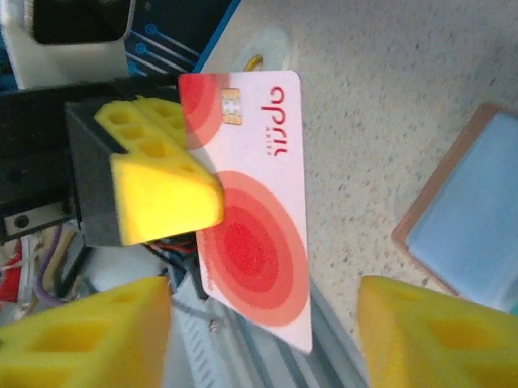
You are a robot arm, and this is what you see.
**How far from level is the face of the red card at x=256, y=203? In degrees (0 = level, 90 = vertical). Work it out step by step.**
Normal (right, down, forward): (-0.69, 0.28, -0.67)
Up: (-0.77, -0.29, -0.57)
Result: 34°

